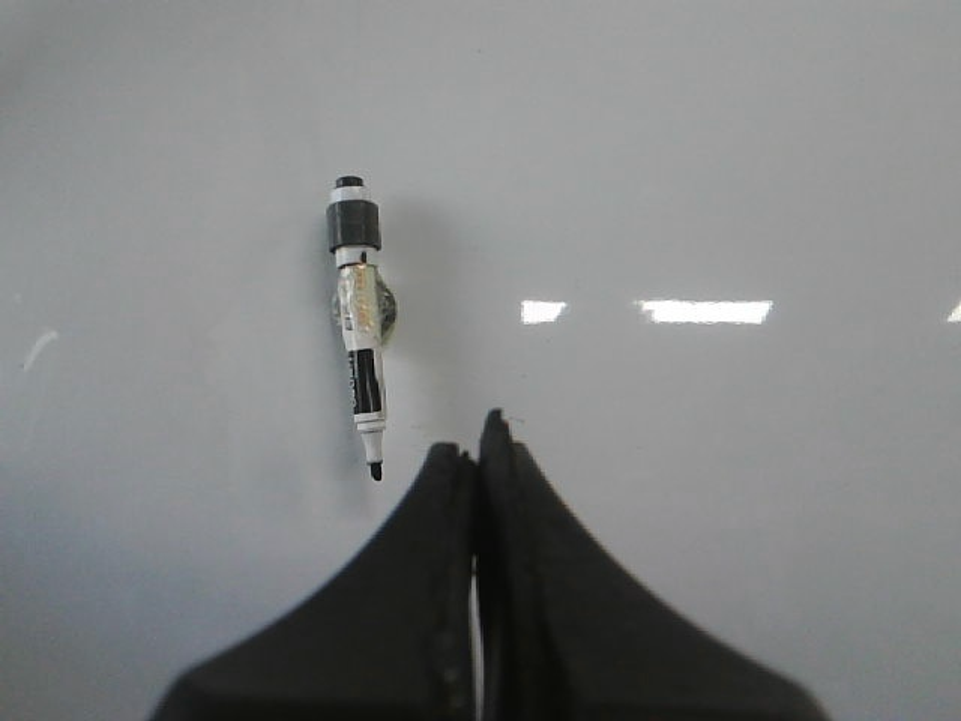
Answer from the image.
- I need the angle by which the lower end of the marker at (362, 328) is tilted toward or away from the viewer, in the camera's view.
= 6° toward the viewer
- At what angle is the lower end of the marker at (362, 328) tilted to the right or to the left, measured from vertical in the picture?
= 5° to the right
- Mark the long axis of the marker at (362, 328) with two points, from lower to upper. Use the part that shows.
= (375, 480) and (350, 176)
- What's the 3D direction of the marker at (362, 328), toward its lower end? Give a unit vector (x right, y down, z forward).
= [0.09, 0.99, -0.04]
